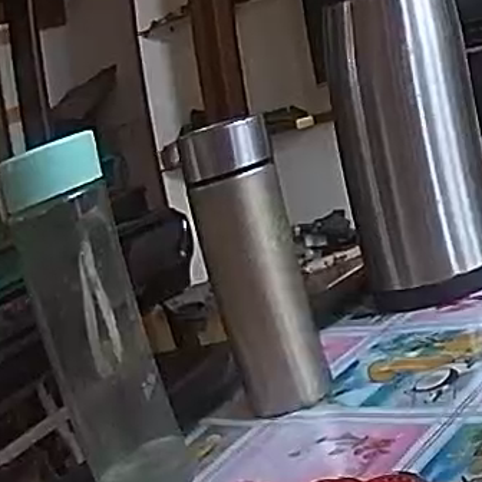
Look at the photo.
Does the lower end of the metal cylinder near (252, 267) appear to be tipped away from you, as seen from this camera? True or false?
true

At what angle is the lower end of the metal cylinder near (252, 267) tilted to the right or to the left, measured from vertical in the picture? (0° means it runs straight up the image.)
to the right by 14 degrees

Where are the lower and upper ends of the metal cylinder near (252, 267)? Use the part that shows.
(293, 411) and (222, 120)

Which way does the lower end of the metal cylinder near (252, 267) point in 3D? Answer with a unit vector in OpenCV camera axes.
(0.26, 0.96, 0.13)

